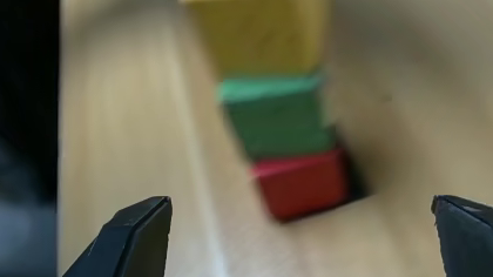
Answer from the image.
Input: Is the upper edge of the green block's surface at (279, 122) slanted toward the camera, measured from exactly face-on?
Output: yes
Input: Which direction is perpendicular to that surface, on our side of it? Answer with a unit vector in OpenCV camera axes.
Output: [0.02, 0.71, -0.71]
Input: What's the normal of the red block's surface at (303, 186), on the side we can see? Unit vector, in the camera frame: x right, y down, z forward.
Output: [0.14, 0.68, -0.72]
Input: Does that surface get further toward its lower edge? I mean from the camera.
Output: yes
